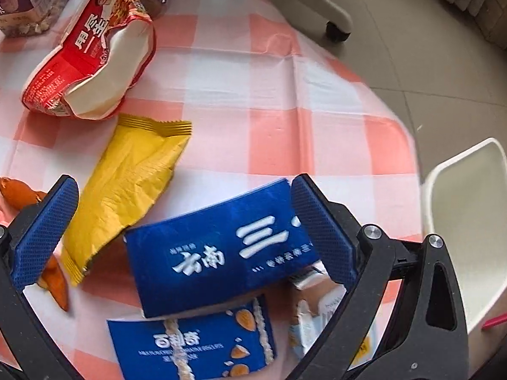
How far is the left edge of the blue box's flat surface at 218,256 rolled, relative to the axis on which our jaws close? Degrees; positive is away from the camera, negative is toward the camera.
8
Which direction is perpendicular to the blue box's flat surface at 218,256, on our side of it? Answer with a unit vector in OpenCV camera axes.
x=0.10, y=-0.28, z=-0.95
